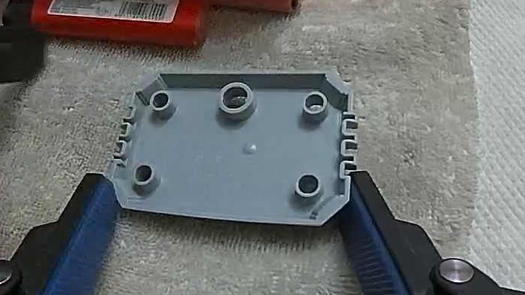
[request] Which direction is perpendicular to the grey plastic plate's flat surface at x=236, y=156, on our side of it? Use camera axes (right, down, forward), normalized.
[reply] [-0.12, -0.46, -0.88]
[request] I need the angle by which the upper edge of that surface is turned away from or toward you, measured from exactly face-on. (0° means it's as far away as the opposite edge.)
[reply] Away from me by 27°
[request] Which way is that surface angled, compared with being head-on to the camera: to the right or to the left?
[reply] To the left
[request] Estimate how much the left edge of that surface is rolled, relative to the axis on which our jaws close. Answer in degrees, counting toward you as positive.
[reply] -10
